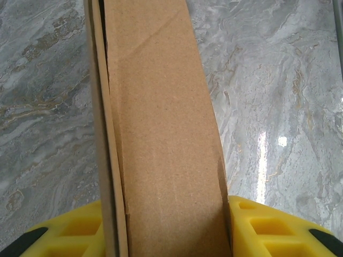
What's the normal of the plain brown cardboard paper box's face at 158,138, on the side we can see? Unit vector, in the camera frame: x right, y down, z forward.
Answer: x=0.28, y=-0.28, z=-0.92
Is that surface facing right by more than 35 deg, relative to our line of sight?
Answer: no
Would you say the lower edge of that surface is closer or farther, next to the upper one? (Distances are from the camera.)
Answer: closer
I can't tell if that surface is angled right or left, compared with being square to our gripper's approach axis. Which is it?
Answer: right
